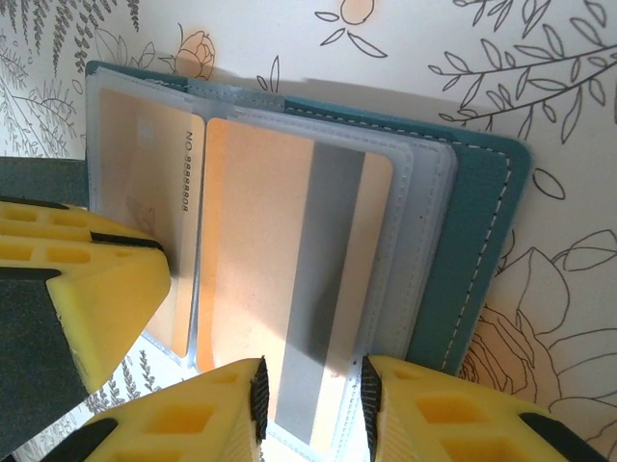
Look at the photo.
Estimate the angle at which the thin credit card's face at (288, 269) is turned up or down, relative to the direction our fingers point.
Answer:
11° up
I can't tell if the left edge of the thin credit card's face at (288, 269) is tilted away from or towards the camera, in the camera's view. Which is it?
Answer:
away from the camera
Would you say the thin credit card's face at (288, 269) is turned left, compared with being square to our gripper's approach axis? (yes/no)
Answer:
yes
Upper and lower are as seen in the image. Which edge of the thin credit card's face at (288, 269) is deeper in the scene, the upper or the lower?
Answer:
the lower edge
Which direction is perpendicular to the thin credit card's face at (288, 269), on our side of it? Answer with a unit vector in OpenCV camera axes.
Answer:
x=-0.56, y=0.21, z=-0.80
